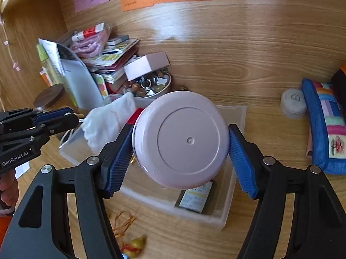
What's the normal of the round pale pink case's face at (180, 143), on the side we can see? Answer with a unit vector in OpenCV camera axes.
[0.24, -0.12, -0.96]
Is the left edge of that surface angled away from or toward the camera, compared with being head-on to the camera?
Toward the camera.
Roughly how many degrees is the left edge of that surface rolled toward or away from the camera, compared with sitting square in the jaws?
Toward the camera by 16°.
